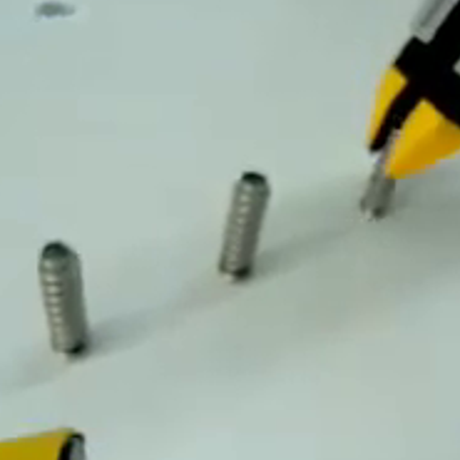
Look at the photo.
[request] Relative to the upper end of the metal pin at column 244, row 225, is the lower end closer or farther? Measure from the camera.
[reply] farther
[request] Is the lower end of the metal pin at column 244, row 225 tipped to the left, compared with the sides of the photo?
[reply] yep
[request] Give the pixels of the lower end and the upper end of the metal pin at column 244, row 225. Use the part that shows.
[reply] column 232, row 277 and column 256, row 173
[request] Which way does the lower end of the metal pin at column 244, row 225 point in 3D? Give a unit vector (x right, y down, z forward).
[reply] x=-0.14, y=0.71, z=0.68
